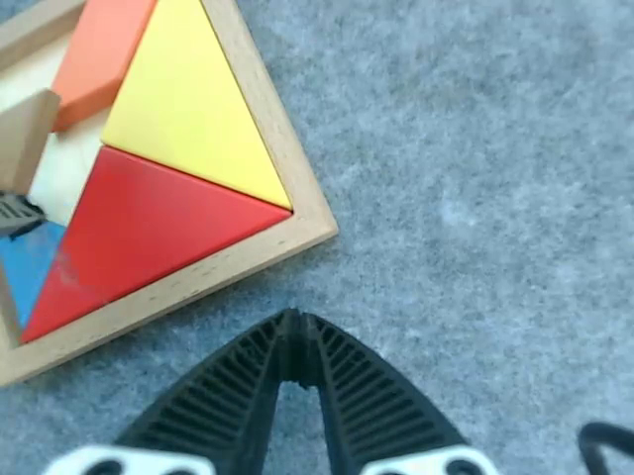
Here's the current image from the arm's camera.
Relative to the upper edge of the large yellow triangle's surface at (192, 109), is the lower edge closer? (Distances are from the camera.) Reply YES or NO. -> YES
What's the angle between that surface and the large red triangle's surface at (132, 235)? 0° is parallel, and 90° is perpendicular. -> 1°
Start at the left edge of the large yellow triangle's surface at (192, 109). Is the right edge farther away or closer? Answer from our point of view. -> closer
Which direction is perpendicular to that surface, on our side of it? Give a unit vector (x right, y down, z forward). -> (-0.17, -0.13, -0.98)
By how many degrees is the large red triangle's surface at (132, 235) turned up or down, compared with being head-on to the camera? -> 8° up
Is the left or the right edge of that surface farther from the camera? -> the left edge
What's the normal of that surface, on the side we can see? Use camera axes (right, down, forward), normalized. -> (-0.17, -0.12, -0.98)
